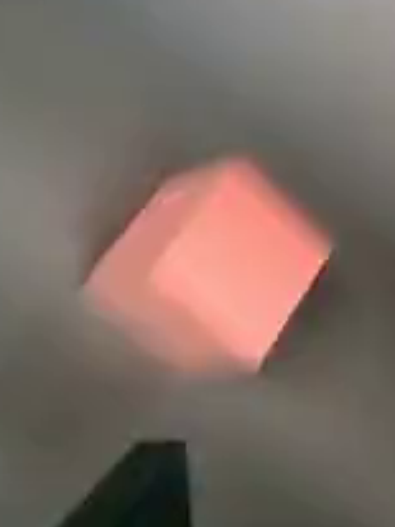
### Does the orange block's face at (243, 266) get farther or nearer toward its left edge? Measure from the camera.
nearer

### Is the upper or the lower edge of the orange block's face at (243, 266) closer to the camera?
lower

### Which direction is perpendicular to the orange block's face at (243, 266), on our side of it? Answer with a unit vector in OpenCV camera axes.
[0.48, -0.13, -0.87]

